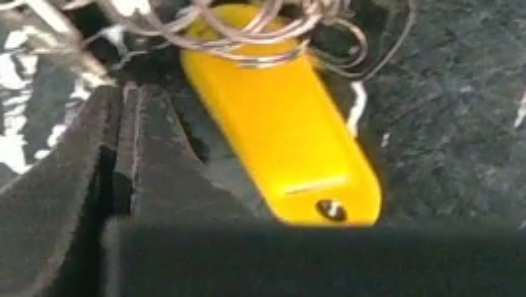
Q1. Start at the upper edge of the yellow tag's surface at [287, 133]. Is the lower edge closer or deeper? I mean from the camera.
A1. deeper

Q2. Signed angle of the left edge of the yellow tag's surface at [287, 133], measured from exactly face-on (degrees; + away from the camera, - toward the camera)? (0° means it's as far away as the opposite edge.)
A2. 19

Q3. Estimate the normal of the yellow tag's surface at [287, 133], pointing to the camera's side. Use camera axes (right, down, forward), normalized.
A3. (-0.30, 0.54, -0.79)

